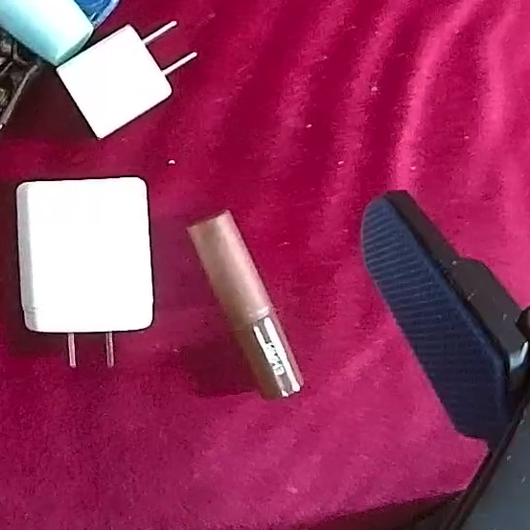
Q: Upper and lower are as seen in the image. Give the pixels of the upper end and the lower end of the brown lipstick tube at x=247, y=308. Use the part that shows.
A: x=208, y=217 and x=286, y=397
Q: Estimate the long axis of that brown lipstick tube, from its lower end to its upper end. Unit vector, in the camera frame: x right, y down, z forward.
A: x=-0.39, y=-0.90, z=-0.18
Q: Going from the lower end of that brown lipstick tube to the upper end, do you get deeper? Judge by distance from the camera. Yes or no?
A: no
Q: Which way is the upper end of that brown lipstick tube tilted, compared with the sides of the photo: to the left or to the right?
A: to the left
